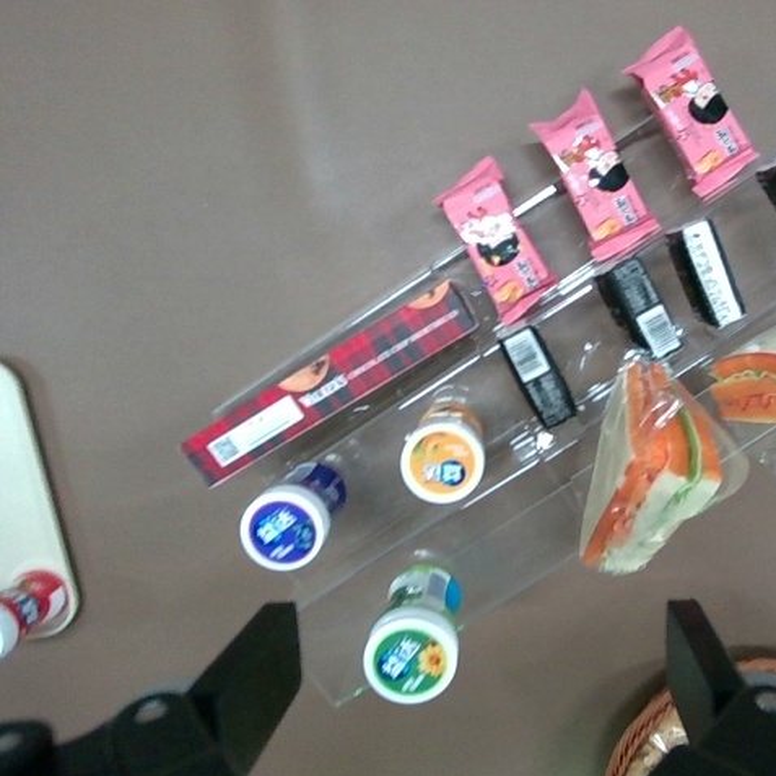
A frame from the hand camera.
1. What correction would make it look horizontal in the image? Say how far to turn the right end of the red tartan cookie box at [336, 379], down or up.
Turn it down by 30°.
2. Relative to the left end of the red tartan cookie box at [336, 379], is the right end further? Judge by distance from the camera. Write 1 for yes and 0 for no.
0
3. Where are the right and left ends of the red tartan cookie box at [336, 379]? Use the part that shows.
[466, 304] and [192, 462]
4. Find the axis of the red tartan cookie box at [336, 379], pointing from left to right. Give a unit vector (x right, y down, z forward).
[0.84, -0.49, -0.22]
